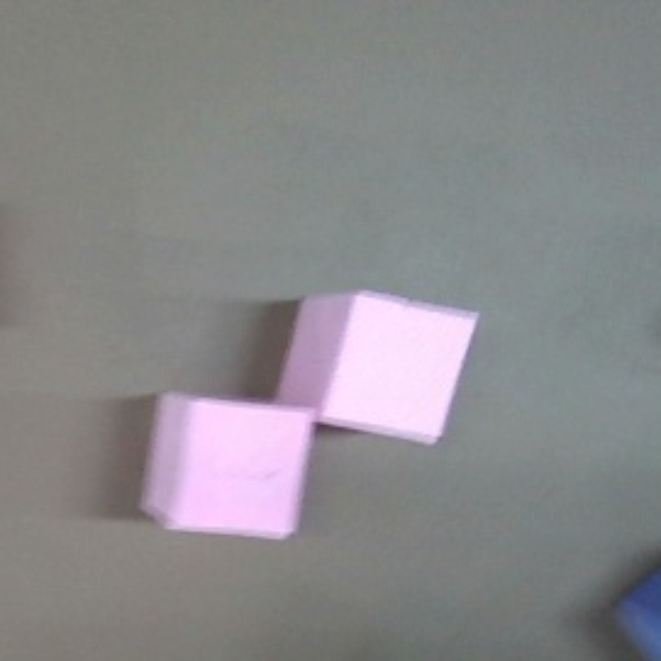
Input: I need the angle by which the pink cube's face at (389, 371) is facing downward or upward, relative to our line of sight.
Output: 4° down
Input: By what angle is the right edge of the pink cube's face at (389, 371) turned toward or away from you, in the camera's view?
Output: 26° away
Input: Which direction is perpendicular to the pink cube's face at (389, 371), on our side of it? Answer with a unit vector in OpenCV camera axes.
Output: [0.39, 0.02, -0.92]
